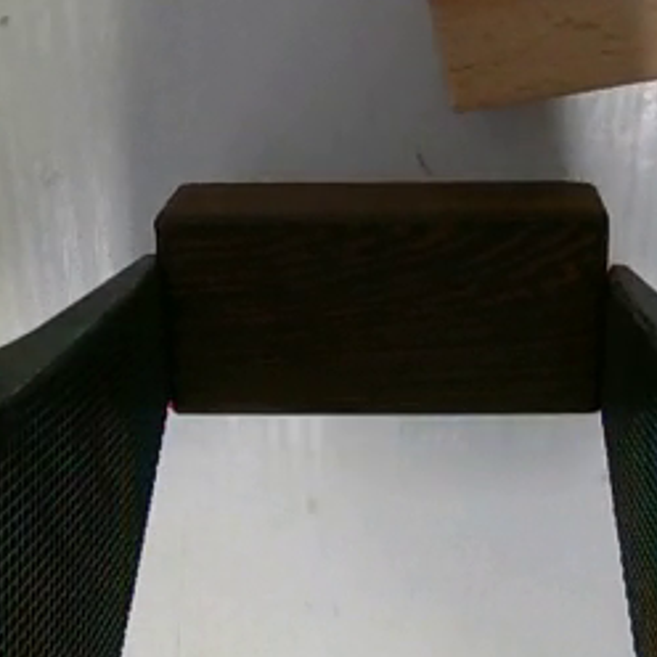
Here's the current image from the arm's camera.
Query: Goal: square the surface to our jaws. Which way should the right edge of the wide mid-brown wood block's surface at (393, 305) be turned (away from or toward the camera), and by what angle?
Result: turn it away from the camera by 1°
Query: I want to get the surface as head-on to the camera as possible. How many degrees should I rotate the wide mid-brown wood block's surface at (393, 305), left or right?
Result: turn it right by 4°
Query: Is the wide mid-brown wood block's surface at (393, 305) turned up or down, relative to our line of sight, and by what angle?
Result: down by 20°
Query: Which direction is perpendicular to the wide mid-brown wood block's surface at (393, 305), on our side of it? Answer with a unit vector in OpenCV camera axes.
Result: [-0.12, 0.35, -0.93]
